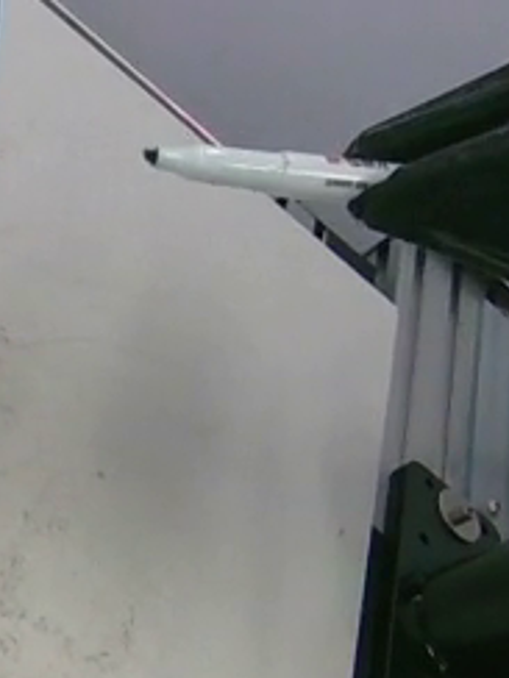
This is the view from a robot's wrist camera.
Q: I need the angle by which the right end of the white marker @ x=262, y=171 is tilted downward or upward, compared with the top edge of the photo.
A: 7 degrees downward
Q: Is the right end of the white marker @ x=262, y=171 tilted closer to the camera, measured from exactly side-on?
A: No
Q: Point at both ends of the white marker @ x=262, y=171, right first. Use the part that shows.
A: x=387, y=187 and x=144, y=156
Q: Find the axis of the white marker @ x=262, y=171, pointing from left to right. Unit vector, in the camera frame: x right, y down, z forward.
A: x=0.91, y=0.18, z=0.38
